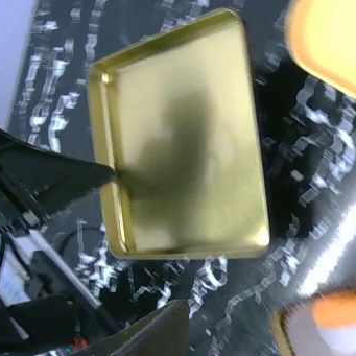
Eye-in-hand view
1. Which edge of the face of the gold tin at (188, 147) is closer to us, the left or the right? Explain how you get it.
Normal (right, down, forward): (-0.70, 0.02, -0.71)
Result: right
